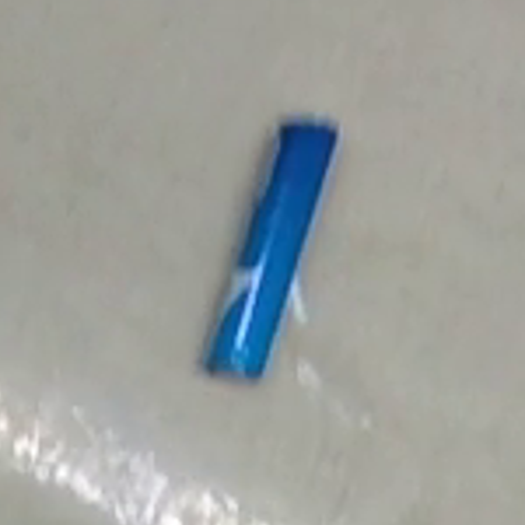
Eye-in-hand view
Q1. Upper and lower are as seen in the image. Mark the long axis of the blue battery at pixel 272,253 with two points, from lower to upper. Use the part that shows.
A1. 234,377 and 314,119

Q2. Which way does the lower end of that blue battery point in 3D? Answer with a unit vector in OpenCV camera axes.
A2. (-0.23, 0.94, -0.23)

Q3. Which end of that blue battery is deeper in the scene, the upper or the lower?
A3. The upper end

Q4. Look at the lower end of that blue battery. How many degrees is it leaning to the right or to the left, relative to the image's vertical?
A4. To the left by 17°

